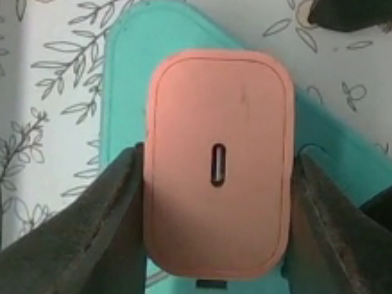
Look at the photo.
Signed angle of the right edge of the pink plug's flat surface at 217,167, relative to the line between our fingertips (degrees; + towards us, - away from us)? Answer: -6
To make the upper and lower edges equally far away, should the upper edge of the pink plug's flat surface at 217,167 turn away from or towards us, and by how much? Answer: turn it away from us by 7 degrees
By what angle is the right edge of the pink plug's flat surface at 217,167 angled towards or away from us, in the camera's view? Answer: away by 5 degrees
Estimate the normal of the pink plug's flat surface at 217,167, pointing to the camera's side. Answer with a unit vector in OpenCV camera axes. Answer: [0.05, 0.09, -0.99]
